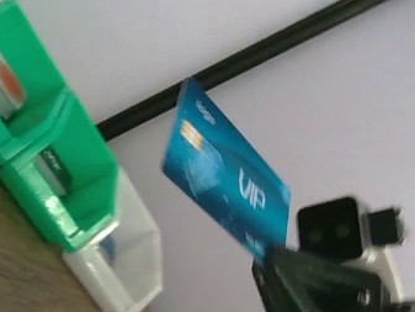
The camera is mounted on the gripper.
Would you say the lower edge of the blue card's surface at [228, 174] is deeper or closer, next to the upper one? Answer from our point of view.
Closer.

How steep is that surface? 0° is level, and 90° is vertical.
35°.

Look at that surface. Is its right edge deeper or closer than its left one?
Deeper.

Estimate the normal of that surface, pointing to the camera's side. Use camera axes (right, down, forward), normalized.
[0.70, -0.33, -0.63]

